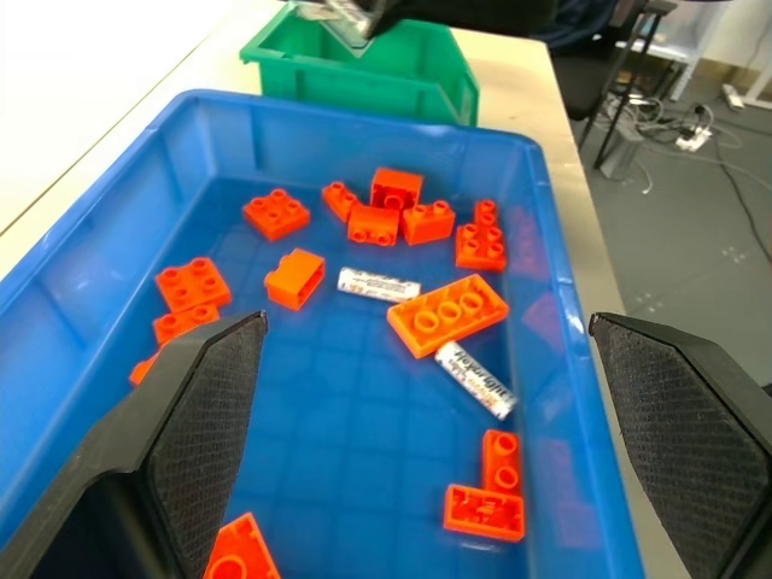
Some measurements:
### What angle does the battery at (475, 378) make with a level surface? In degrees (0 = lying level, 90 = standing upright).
0°

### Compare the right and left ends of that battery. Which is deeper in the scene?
left

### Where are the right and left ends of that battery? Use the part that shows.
(510, 412) and (442, 346)

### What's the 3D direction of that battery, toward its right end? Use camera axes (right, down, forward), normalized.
x=0.63, y=0.61, z=-0.47

